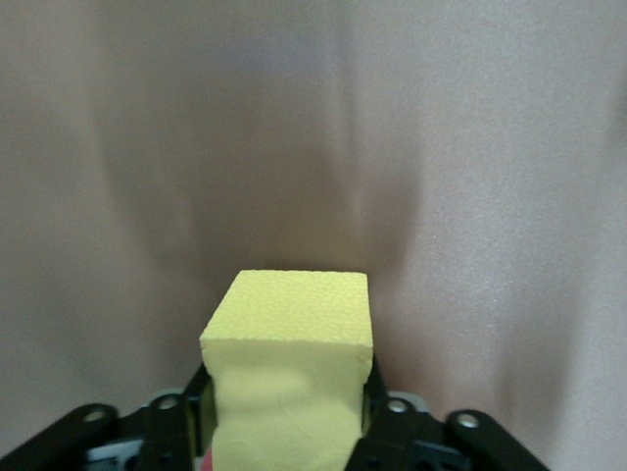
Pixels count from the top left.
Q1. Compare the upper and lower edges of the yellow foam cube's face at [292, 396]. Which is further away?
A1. lower

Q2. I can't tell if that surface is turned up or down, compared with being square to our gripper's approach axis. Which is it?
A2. down

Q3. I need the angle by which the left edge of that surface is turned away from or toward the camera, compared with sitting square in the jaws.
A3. 3 degrees away

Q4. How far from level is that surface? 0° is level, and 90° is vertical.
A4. 8 degrees

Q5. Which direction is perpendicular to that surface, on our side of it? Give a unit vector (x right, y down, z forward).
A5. x=-0.05, y=0.30, z=-0.95

